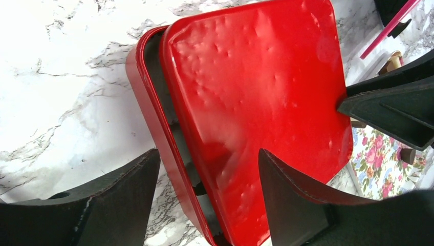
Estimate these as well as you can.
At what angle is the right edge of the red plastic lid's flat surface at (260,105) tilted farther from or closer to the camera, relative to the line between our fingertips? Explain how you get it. Normal (right, down, forward): (0.52, 0.07, -0.85)
Line between the fingertips: (1.00, 0.00, 0.00)
Result: Farther from the camera by 31°
